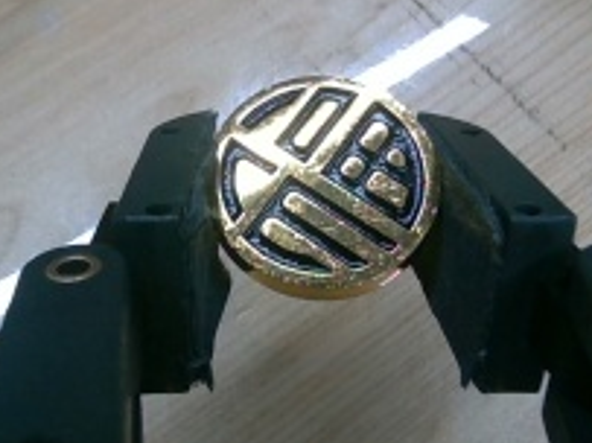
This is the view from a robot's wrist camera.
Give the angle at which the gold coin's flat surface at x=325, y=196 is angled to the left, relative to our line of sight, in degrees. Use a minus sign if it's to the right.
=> -5
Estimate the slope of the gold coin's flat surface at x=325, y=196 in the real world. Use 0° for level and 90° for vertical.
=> 4 degrees
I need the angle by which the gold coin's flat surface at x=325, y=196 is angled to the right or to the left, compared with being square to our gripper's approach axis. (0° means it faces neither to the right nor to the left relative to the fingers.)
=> 0 degrees
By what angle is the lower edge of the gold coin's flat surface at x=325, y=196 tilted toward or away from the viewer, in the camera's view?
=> Toward by 20 degrees
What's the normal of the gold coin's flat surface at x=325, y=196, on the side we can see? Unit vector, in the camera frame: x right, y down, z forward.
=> x=0.04, y=-0.31, z=-0.95
